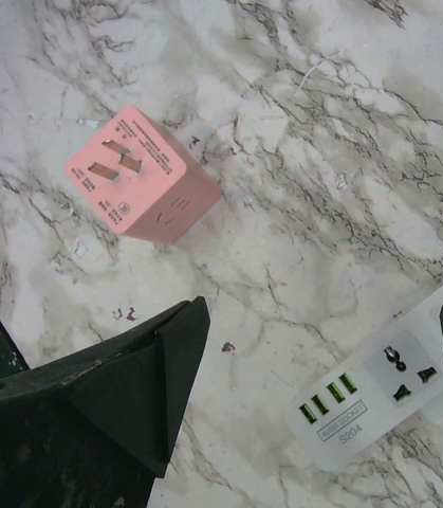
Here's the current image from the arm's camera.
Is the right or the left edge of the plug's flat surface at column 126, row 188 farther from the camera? the left edge
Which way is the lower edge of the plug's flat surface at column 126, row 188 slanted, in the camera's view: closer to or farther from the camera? closer to the camera
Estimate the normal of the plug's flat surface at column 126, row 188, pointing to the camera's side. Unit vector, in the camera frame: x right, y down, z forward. [-0.37, -0.10, -0.92]
